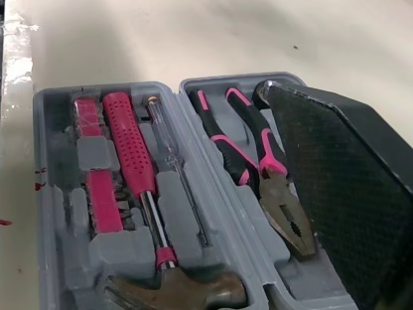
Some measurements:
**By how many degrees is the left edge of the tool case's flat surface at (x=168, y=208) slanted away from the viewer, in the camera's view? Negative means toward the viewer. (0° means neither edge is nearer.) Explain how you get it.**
Normal (right, down, forward): [0.14, -0.64, -0.76]
Result: -6

